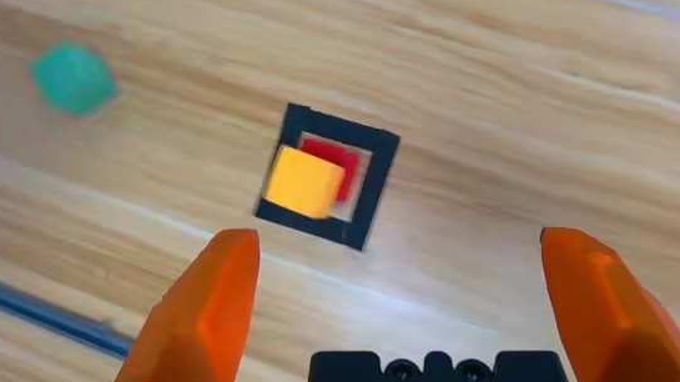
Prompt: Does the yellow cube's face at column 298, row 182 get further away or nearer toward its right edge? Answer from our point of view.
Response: nearer

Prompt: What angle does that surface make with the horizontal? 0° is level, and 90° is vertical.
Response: 3°

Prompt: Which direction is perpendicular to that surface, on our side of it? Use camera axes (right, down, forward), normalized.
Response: [-0.21, 0.02, -0.98]

